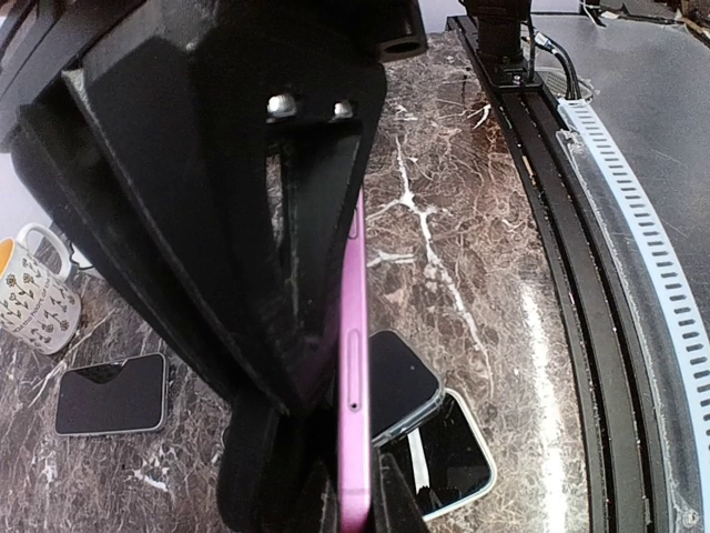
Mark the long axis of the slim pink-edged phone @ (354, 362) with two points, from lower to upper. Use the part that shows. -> (352, 532) and (355, 191)
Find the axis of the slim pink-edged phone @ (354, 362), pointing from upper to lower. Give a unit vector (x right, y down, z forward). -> [0.00, 0.86, -0.50]
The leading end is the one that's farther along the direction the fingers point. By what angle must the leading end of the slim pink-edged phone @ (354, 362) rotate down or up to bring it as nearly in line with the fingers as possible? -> Turn it down by 36°
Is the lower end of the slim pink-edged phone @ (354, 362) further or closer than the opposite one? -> Closer
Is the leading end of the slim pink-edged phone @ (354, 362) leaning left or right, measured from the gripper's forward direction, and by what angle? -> Right by 2°
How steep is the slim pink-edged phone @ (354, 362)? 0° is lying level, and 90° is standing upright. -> 5°
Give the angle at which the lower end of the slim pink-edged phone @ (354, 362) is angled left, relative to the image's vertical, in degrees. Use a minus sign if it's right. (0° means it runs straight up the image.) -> 0
